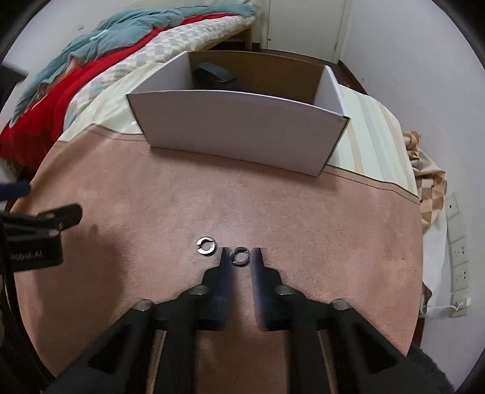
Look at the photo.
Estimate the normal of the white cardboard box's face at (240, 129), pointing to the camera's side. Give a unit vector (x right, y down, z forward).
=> x=-0.23, y=0.84, z=-0.48
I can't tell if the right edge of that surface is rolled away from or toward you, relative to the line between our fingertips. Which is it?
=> toward me
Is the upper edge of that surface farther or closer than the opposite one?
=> closer
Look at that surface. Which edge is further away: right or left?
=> the left edge
